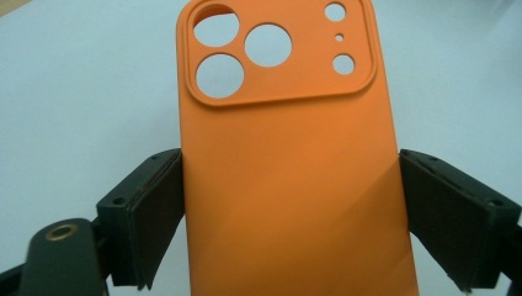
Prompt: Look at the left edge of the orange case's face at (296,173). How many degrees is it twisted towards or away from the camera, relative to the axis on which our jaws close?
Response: Away from the camera by 1°

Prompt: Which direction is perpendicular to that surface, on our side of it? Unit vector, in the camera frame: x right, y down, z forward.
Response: [-0.02, -0.09, -1.00]

